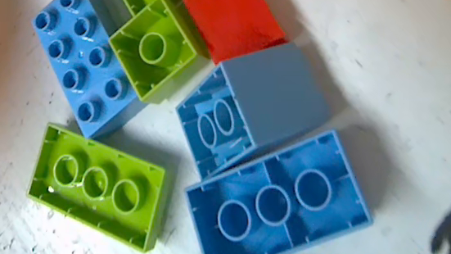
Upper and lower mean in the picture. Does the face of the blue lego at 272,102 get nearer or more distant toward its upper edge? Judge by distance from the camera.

more distant

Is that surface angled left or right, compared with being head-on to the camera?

right

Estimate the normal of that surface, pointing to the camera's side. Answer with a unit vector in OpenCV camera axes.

(0.46, -0.32, -0.83)

